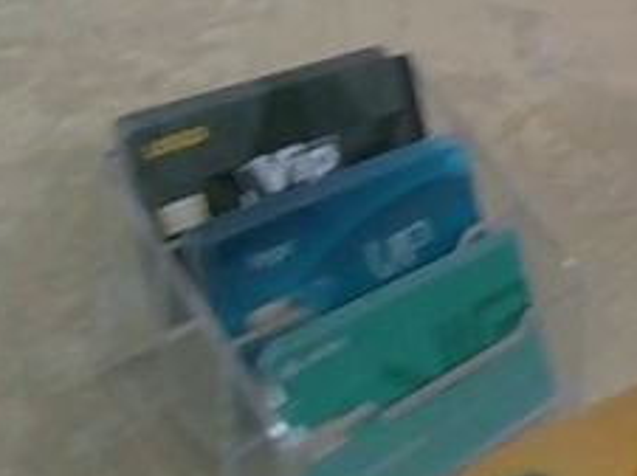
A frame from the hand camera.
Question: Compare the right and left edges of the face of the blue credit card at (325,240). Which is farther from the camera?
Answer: Right

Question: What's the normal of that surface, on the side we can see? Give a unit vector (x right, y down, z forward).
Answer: [0.48, -0.10, -0.87]

